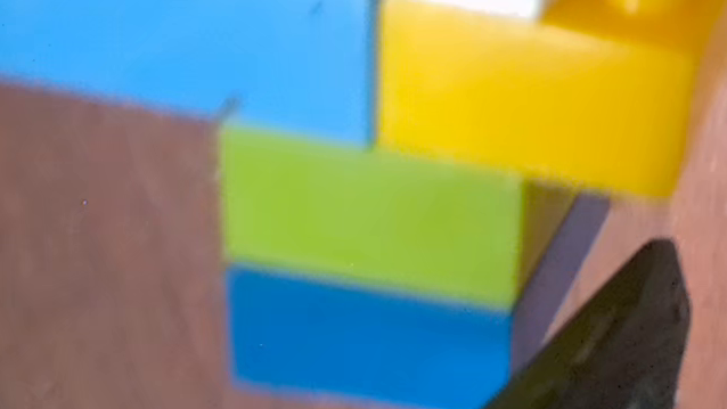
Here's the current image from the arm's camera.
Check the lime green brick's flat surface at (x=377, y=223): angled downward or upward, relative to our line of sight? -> Down.
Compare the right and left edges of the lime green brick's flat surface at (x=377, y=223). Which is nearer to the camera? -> Right.
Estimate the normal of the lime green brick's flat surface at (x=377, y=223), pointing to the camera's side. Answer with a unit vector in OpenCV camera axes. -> [-0.51, 0.60, -0.61]
